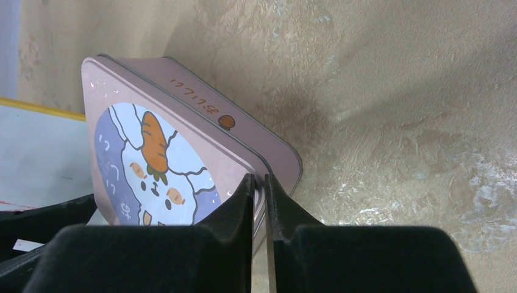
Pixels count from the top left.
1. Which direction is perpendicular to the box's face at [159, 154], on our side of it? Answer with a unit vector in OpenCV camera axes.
(-0.53, 0.34, -0.77)
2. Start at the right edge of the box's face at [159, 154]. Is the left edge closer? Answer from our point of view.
No
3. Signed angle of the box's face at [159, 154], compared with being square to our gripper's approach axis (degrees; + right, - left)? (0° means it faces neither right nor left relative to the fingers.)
-34
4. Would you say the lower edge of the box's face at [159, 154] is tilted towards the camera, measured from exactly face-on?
No
